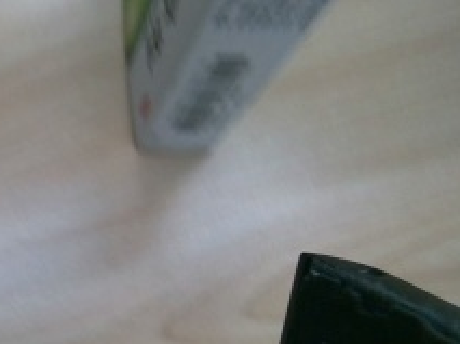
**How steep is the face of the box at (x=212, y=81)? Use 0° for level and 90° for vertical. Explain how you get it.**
Normal (right, down, forward): [0.11, 0.88, -0.46]
Up: [0.35, -0.46, -0.81]
Result: 90 degrees

